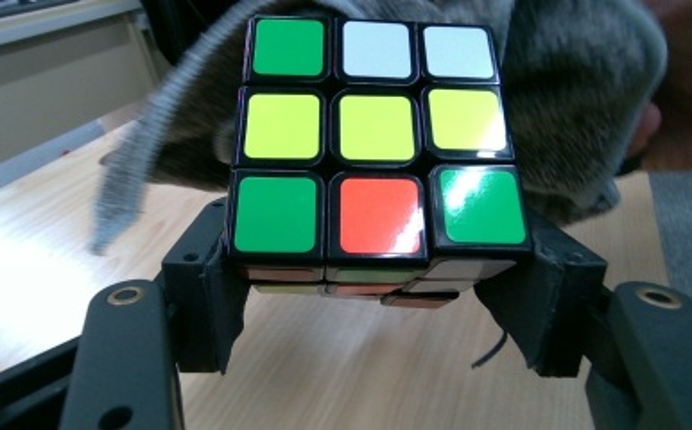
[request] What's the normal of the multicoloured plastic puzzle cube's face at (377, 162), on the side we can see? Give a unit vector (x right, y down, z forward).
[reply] (0.07, -0.29, -0.96)
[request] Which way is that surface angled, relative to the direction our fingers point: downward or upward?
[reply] Up.
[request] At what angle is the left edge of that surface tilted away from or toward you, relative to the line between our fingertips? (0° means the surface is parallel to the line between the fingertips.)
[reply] Toward by 1 degree.
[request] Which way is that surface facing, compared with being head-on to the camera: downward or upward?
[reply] Up.
